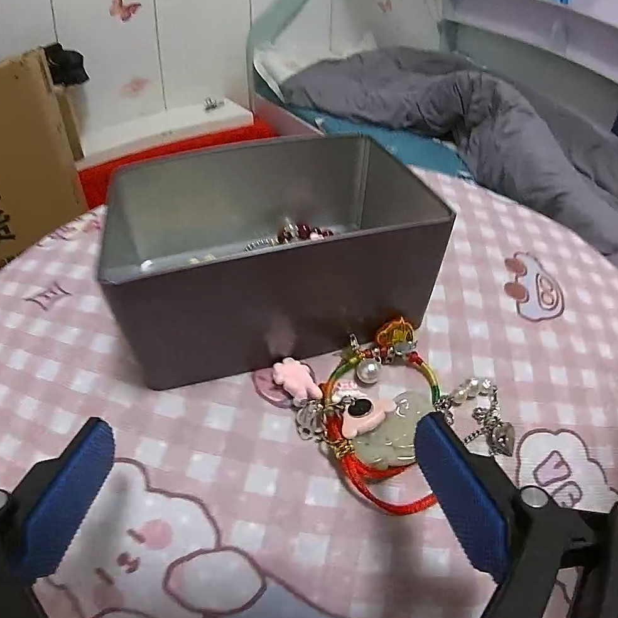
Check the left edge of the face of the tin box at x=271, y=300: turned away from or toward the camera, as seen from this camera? toward
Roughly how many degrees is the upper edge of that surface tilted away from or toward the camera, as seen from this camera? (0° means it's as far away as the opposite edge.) 45 degrees toward
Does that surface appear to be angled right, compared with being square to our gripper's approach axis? yes
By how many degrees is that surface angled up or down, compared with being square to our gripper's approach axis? 31 degrees down
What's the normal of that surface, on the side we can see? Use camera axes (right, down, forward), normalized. x=0.32, y=0.70, z=-0.64
